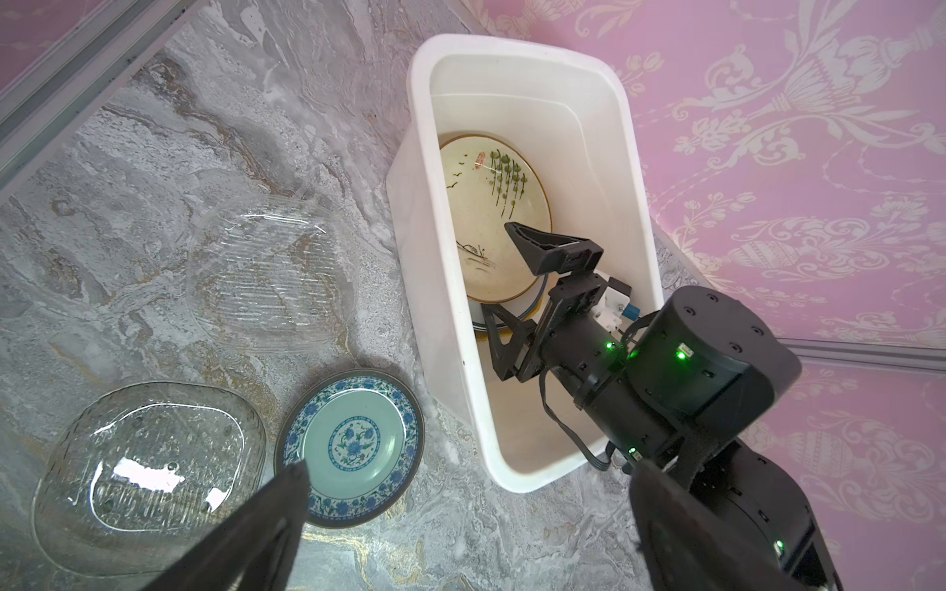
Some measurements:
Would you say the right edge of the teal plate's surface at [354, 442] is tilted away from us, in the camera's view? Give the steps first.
Normal (right, down, forward): (0.46, -0.04, -0.89)
Result: yes
